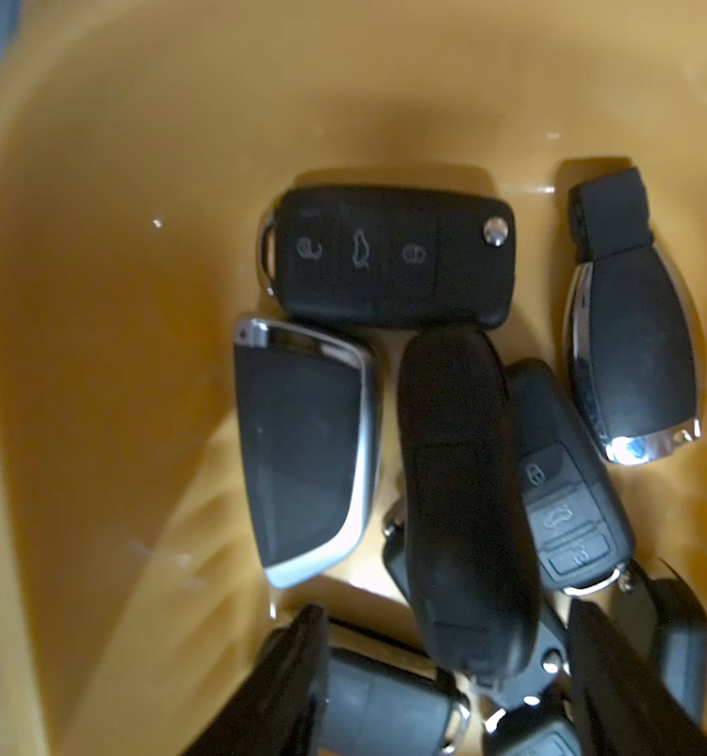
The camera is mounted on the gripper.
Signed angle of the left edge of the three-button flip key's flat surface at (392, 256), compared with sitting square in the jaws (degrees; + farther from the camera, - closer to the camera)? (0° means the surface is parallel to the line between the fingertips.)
-1
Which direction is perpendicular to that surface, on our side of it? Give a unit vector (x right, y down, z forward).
[-0.18, 0.12, -0.98]
